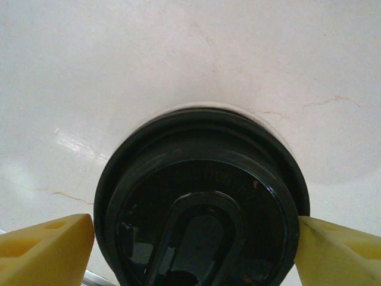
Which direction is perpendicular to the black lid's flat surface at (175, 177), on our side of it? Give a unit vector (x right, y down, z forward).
x=-0.01, y=0.20, z=-0.98

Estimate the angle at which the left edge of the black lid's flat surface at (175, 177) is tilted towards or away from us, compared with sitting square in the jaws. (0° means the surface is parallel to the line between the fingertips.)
Away from us by 1°

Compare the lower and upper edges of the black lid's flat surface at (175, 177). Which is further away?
The lower edge

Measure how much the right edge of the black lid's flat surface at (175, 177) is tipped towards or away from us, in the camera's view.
Towards us by 5°

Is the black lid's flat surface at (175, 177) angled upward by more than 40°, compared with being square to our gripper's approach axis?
No

